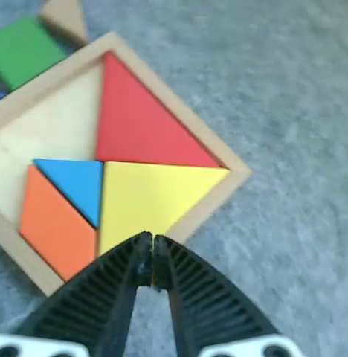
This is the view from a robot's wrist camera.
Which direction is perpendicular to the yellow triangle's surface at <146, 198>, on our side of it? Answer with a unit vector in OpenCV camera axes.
[0.22, -0.27, -0.94]
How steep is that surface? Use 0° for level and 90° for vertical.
2 degrees
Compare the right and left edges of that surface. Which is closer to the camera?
the left edge
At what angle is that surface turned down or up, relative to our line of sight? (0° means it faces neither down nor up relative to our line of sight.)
12 degrees up
